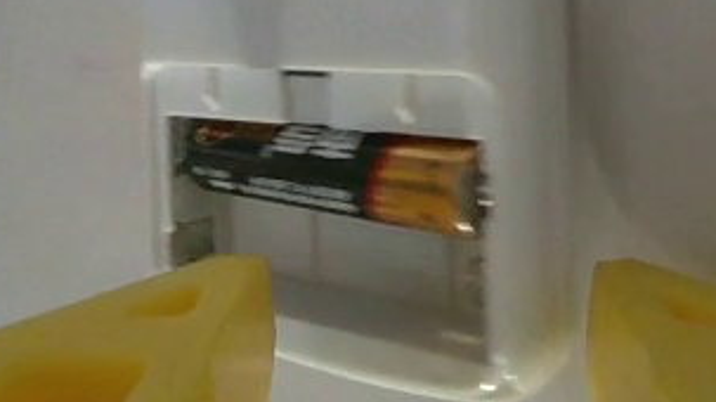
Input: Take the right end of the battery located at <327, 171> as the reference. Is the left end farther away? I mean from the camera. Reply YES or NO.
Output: YES
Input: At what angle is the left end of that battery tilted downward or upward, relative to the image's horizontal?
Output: Up by 7 deg
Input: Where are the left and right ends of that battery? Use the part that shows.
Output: <165, 150> and <486, 191>
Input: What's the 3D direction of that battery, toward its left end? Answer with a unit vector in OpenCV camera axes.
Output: (-0.77, -0.12, 0.63)
